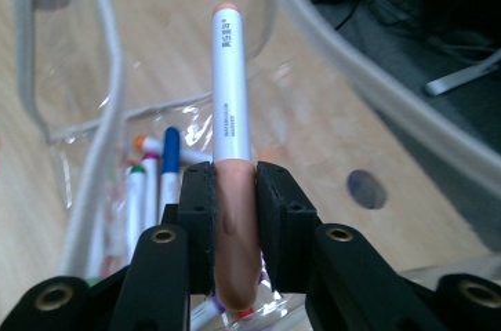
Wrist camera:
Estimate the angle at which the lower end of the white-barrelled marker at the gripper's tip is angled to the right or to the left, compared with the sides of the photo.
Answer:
Right by 3°.
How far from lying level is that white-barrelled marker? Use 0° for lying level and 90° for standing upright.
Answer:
0°.
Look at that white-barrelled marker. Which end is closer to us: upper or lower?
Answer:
Lower.
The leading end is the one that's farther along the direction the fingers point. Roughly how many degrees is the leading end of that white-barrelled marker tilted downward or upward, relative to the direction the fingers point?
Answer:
Up by 48°.
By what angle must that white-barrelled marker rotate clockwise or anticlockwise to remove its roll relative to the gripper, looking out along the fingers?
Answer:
Turn it clockwise by 2°.
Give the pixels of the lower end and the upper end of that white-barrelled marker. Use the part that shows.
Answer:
(241, 309) and (224, 3)
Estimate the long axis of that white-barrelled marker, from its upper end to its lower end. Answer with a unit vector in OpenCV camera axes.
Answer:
[0.07, 0.91, -0.40]
